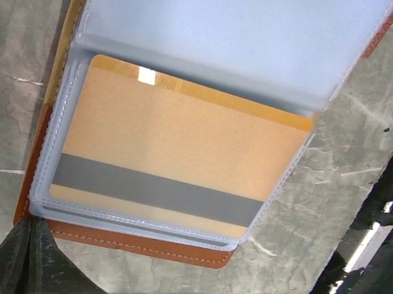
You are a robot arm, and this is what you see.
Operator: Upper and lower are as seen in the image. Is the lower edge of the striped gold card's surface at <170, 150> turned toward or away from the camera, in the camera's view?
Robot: Away
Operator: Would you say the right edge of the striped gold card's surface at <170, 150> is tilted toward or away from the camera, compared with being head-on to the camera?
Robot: Away
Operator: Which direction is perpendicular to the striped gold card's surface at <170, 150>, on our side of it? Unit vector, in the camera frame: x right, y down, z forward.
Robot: (0.38, 0.37, -0.85)
